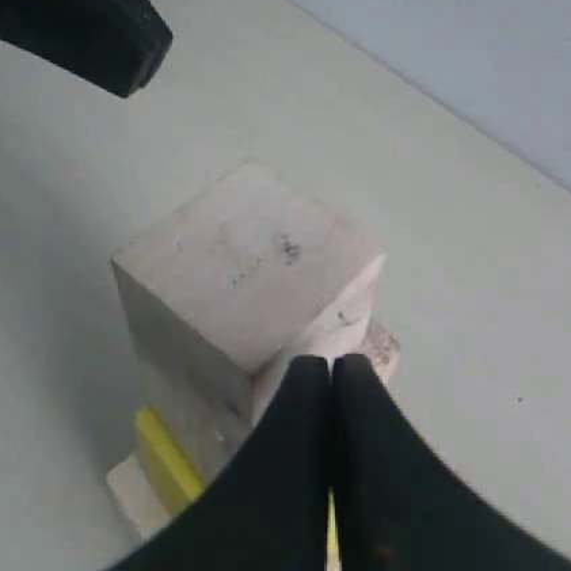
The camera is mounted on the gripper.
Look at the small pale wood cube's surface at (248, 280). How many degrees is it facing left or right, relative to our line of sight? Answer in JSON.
{"direction": "left", "degrees": 3}
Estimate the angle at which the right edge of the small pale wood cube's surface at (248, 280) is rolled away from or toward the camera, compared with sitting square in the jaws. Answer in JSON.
{"direction": "away", "degrees": 1}
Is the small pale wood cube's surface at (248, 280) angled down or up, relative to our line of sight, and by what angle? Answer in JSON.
{"direction": "up", "degrees": 35}
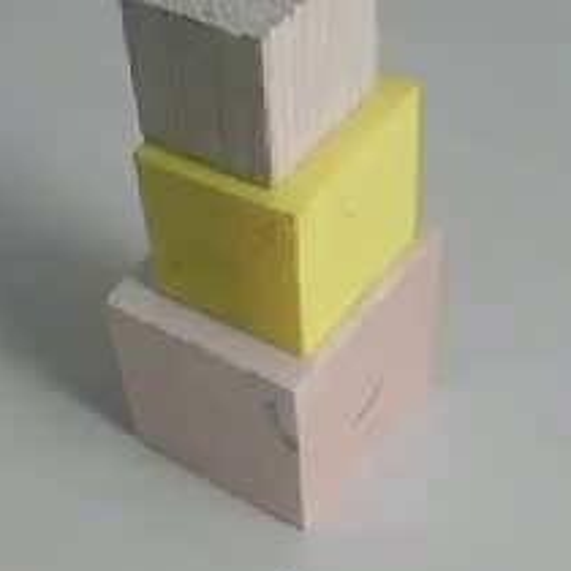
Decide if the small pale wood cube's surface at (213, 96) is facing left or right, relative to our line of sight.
left
